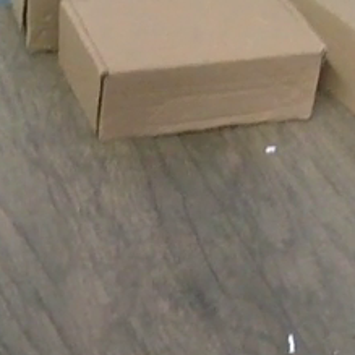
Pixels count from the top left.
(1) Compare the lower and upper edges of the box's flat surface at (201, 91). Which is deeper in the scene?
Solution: the lower edge
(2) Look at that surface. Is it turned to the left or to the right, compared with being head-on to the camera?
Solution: to the right
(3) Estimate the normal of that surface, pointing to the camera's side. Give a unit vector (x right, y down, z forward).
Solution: (0.40, 0.55, -0.73)
